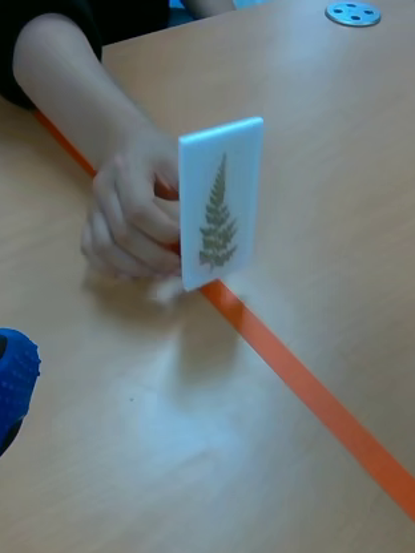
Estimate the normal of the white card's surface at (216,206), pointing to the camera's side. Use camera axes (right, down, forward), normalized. [0.54, 0.56, -0.63]
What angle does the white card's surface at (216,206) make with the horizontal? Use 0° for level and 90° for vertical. 83°.
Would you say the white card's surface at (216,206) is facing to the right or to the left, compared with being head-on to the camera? Right.
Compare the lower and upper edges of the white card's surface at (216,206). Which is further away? Lower.
